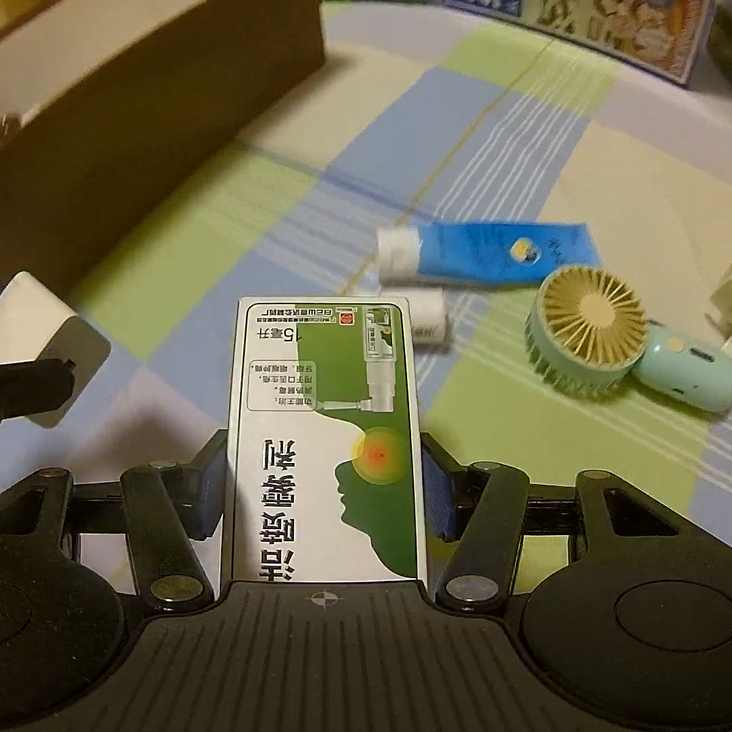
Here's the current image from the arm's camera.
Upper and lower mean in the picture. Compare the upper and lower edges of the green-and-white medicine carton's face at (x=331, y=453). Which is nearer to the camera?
Lower.
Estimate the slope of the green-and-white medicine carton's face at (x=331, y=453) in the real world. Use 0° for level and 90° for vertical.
7 deg.
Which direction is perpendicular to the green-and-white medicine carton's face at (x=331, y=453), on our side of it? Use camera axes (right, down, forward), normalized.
x=0.07, y=-0.42, z=-0.90
